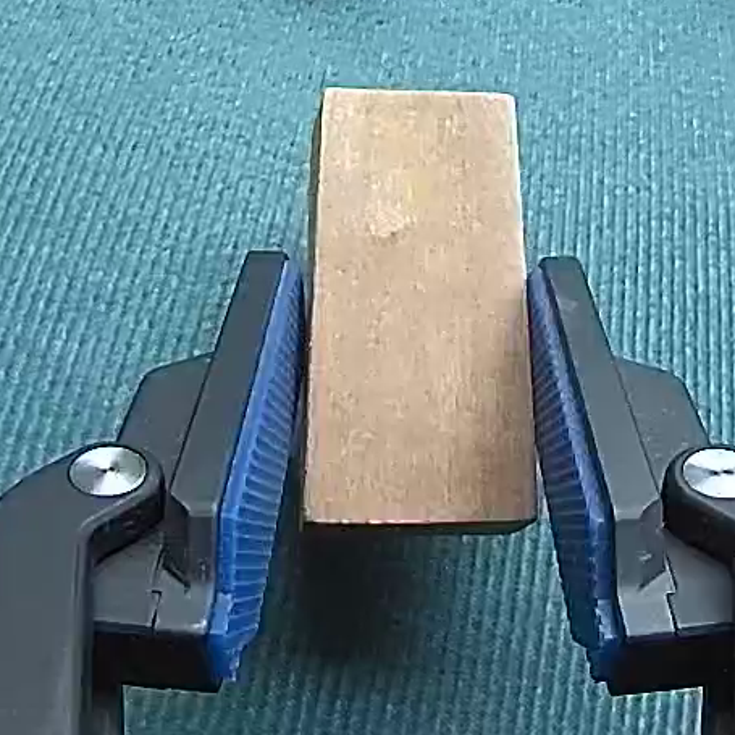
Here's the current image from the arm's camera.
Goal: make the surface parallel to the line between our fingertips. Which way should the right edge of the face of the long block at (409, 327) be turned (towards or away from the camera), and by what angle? turn it towards the camera by 4 deg
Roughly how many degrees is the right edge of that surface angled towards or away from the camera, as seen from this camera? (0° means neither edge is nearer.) away by 6 deg
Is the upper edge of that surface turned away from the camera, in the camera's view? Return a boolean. true
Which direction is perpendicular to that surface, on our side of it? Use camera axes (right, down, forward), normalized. [0.05, -0.29, -0.96]
